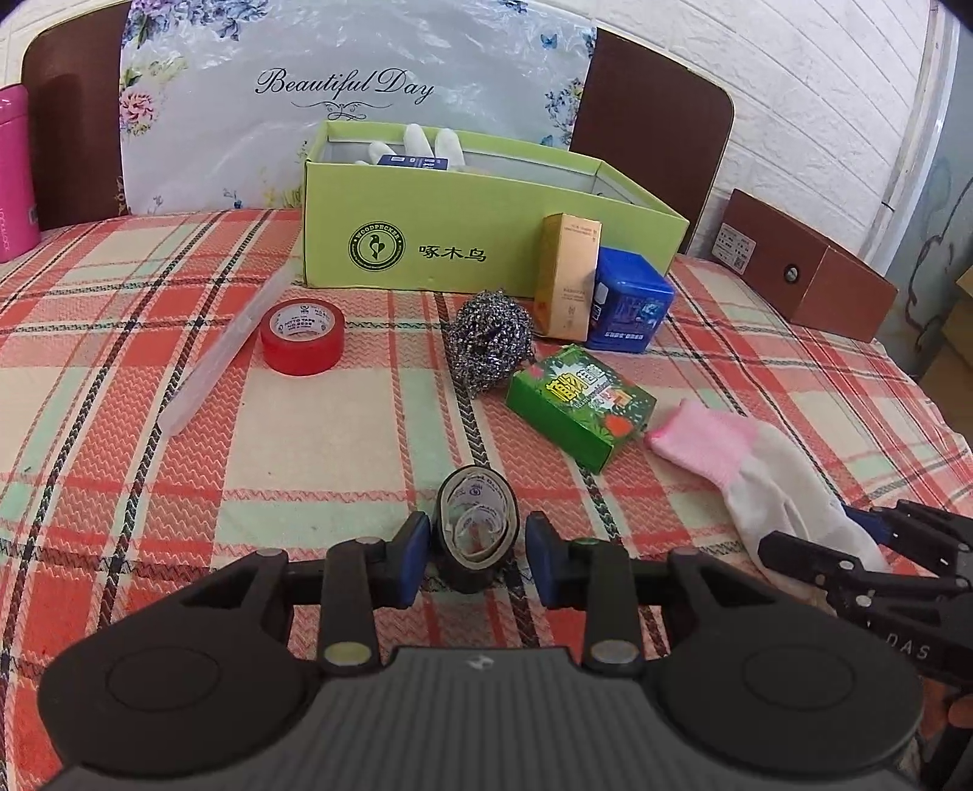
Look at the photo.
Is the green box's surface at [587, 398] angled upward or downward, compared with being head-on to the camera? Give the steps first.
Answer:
Normal (right, down, forward): [0.23, -0.74, -0.63]
Result: up
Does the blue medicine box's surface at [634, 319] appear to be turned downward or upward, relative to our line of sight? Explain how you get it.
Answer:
Normal (right, down, forward): [0.27, 0.69, -0.68]
Result: down
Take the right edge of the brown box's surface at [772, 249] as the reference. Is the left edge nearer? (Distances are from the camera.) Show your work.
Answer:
Normal (right, down, forward): [-0.94, 0.02, -0.34]
Result: no
